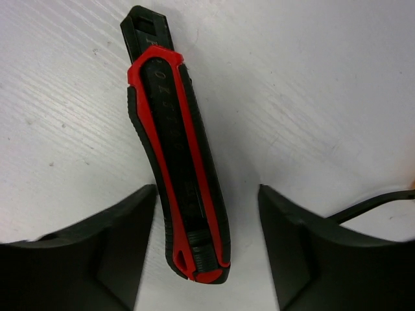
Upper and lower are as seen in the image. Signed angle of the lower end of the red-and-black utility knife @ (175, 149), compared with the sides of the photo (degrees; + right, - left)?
14

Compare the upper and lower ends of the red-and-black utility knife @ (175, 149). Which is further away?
The lower end

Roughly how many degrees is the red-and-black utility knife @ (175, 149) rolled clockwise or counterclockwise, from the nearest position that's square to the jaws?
12 degrees counterclockwise

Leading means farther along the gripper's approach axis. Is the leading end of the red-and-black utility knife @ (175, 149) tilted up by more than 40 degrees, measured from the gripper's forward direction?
Yep

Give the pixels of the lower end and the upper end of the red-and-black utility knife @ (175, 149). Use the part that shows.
(210, 286) and (140, 5)

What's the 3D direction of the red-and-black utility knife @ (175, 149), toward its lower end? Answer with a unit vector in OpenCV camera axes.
[0.19, 0.92, 0.35]

